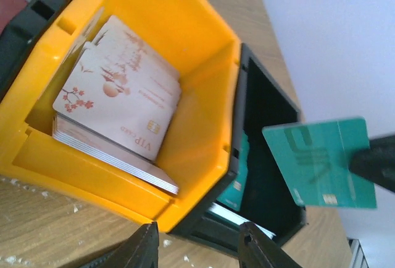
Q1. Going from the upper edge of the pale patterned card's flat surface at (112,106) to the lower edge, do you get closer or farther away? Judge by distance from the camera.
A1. Closer

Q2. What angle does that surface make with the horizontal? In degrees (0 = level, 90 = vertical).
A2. 8°

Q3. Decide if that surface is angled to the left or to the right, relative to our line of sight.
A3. To the right

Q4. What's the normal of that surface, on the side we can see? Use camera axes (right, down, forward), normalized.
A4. (0.68, -0.18, -0.71)

